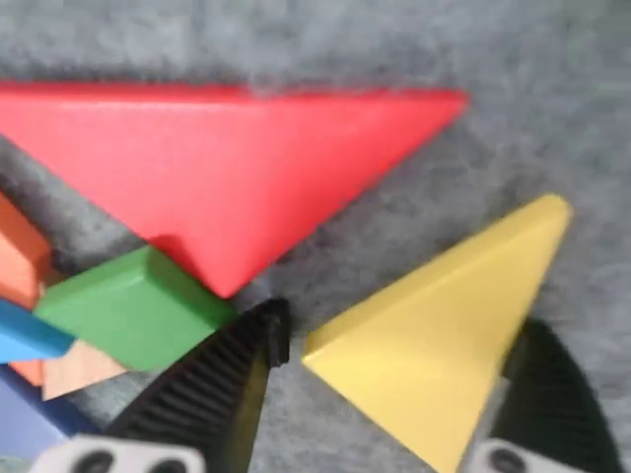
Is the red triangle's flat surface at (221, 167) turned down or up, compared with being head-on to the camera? Down
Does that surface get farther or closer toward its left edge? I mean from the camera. Farther
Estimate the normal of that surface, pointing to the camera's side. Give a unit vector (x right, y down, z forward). [-0.09, 0.57, -0.82]
